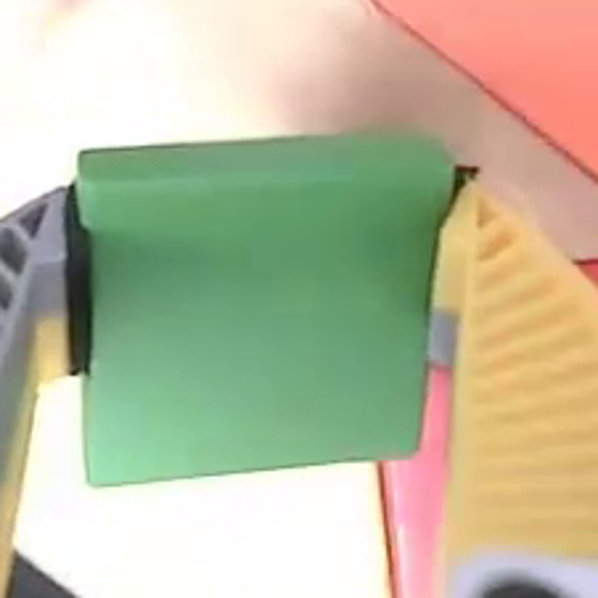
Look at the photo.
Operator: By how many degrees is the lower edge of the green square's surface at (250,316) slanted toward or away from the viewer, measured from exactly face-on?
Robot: 31 degrees away from the viewer.
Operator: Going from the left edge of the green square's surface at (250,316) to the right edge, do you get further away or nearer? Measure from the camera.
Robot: Further away.
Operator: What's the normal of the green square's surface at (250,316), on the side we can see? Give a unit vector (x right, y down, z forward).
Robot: [0.19, 0.50, -0.85]
